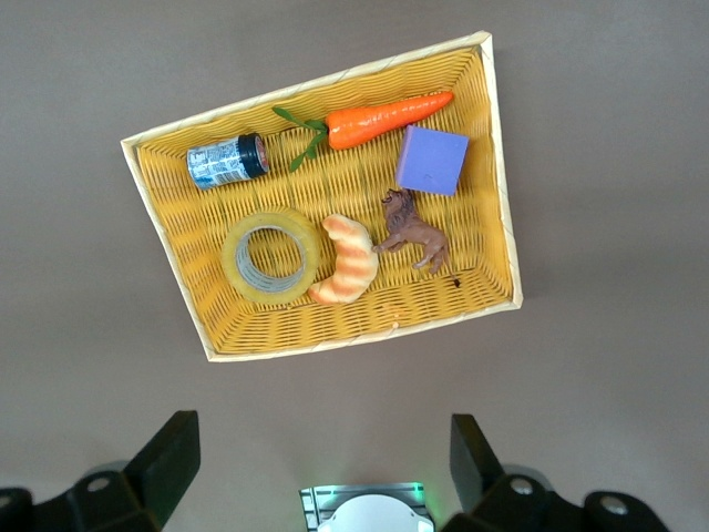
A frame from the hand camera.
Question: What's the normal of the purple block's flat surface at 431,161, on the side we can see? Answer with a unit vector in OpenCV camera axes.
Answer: (-0.10, 0.27, -0.96)

